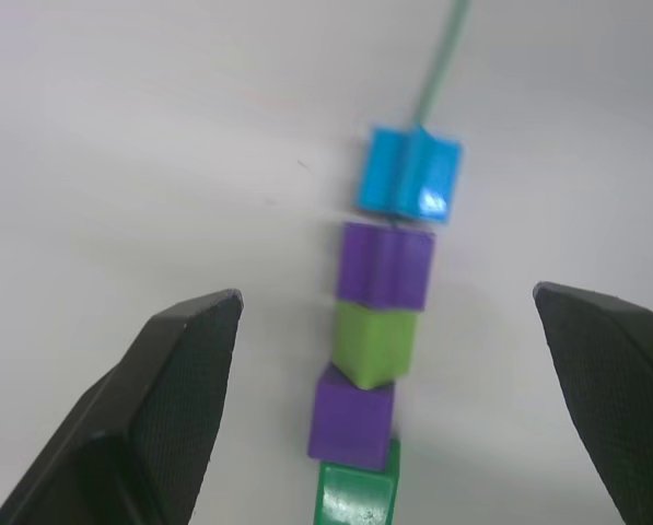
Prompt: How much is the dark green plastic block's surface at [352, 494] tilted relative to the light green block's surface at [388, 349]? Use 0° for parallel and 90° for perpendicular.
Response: 44 degrees

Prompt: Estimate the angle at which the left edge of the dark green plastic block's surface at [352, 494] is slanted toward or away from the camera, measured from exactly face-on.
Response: Away from the camera by 8 degrees

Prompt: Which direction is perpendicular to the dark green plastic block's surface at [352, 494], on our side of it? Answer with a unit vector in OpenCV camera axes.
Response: (-0.18, 0.07, -0.98)

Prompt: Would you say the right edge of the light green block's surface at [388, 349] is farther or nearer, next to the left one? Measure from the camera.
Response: Farther

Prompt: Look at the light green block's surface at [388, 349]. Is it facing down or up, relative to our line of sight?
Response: Down

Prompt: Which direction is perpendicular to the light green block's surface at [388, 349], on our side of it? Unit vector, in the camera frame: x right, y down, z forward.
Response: (0.53, 0.22, -0.82)

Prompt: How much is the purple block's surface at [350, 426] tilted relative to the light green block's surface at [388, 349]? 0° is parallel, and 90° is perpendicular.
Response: 42 degrees

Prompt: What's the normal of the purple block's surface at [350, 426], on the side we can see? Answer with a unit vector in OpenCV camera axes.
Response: (-0.15, 0.05, -0.99)

